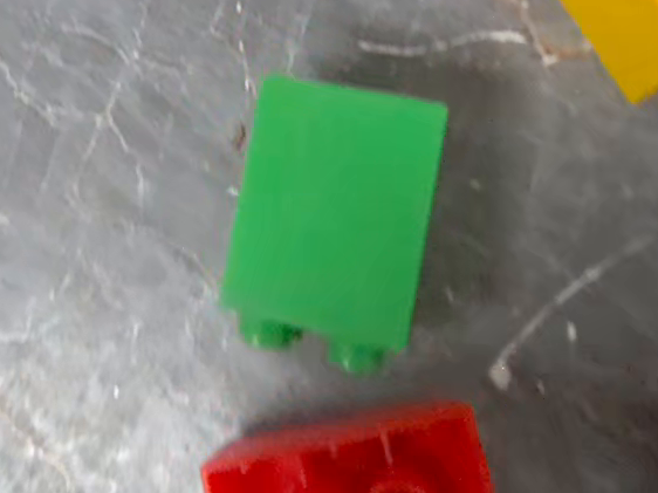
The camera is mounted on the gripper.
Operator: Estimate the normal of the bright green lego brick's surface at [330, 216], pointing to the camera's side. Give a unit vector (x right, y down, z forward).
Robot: x=-0.11, y=0.00, z=-0.99
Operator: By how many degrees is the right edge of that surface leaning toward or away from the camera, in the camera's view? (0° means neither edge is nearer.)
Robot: Toward by 6°.
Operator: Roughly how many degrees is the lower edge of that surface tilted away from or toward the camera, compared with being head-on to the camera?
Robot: Toward by 2°.
